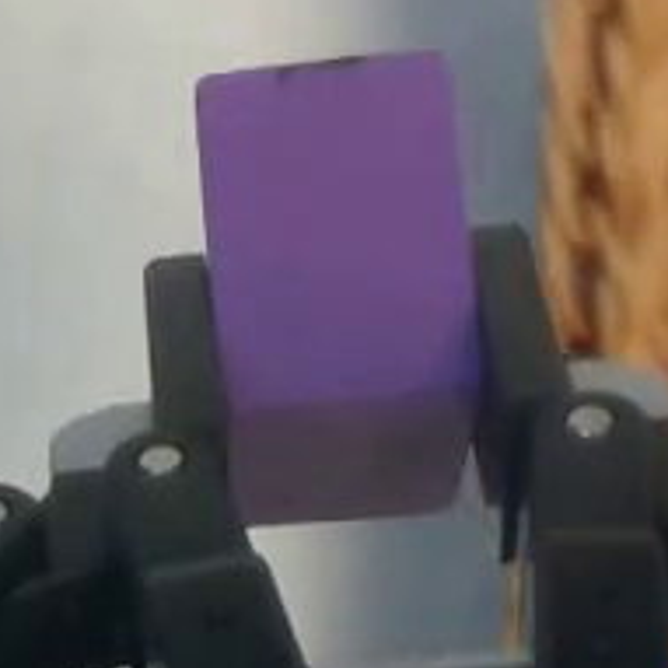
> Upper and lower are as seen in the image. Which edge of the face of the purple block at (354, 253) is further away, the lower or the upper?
Upper.
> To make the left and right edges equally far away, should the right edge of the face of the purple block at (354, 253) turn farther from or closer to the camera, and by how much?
Turn it 4 degrees closer to the camera.
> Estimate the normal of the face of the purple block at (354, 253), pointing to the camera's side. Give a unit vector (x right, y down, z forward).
x=0.06, y=-0.33, z=-0.94
